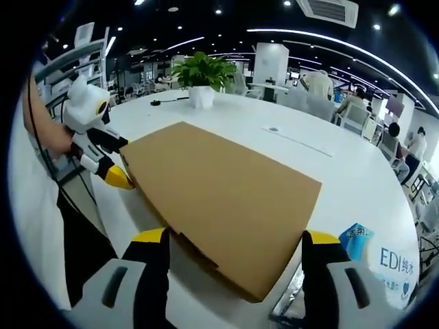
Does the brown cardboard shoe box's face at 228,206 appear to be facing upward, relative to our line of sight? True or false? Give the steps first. Normal (right, down, forward): x=-0.01, y=-0.79, z=-0.61
Result: True.
